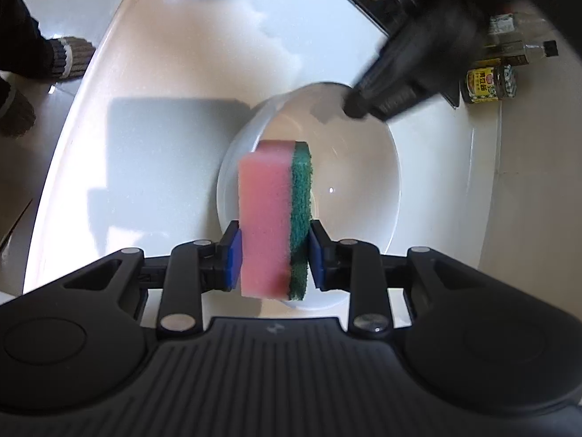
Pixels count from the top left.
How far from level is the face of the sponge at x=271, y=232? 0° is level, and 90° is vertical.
42 degrees

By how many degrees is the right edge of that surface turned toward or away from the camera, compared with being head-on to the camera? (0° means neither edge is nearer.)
8 degrees toward the camera

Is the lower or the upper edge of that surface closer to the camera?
The upper edge

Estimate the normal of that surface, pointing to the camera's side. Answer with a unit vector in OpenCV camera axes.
x=-0.07, y=0.30, z=-0.95

